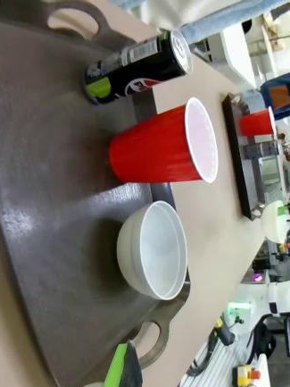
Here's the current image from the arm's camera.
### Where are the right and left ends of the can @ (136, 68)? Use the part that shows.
(189, 48) and (85, 91)

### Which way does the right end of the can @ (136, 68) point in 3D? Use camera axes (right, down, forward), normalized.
x=0.86, y=-0.22, z=-0.46

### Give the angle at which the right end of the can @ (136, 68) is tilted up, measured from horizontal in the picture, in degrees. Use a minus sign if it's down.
22

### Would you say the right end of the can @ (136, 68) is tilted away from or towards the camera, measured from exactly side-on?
Towards the camera

